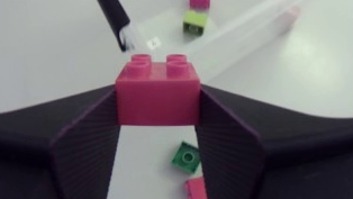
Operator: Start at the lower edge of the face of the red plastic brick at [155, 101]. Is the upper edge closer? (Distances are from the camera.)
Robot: Yes.
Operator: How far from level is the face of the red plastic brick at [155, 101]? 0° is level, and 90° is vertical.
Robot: 39°.
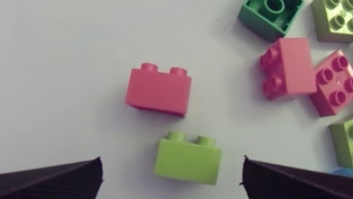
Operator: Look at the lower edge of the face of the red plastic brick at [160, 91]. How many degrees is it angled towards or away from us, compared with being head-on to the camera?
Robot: 10° towards us.
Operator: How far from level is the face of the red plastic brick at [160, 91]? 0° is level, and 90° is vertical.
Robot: 1°.
